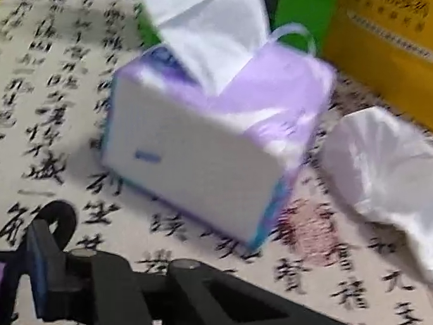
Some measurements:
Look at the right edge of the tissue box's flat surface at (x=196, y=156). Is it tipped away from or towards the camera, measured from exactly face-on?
towards the camera
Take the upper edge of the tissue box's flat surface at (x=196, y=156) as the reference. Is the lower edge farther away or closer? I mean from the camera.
farther away
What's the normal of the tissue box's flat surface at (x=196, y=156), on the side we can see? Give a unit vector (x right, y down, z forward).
(-0.37, 0.43, -0.82)
